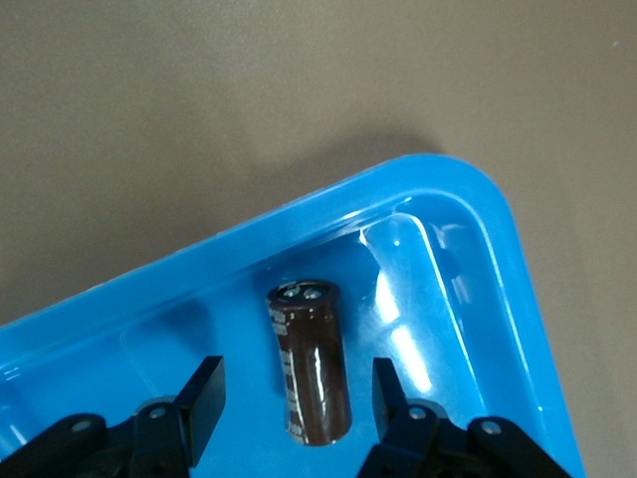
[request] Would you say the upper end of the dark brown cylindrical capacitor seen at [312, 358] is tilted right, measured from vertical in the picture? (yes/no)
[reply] no
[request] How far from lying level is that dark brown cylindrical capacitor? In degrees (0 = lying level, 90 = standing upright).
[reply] 2 deg
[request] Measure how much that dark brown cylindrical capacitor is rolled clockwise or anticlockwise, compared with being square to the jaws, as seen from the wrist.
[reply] anticlockwise by 7 deg
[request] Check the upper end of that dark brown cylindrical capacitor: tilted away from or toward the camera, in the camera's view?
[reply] toward the camera
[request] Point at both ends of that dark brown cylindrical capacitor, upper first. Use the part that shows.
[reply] [299, 281] and [327, 444]
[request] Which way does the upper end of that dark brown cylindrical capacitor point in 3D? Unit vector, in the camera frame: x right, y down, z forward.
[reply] x=-0.14, y=-0.96, z=-0.25
